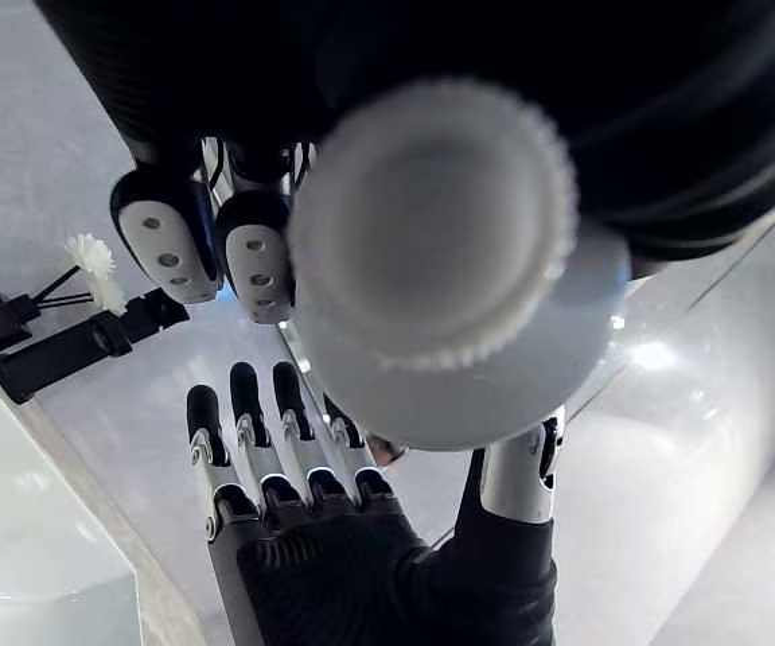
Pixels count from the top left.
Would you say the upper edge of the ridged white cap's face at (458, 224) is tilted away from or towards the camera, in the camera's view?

Towards the camera.

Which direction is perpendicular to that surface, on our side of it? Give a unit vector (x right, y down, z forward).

[-0.12, 0.46, -0.88]

